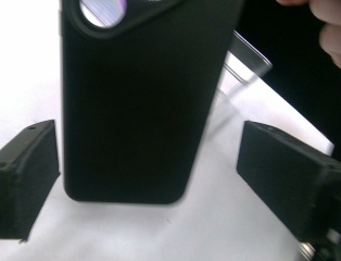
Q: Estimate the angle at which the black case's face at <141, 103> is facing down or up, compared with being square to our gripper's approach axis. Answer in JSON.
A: {"direction": "down", "degrees": 9}
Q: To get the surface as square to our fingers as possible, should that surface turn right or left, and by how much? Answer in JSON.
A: {"turn": "left", "degrees": 4}
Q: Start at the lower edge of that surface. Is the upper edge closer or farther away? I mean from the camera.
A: closer
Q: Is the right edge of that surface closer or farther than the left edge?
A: farther
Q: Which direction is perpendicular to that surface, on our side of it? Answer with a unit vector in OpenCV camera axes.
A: (0.24, 0.45, -0.86)
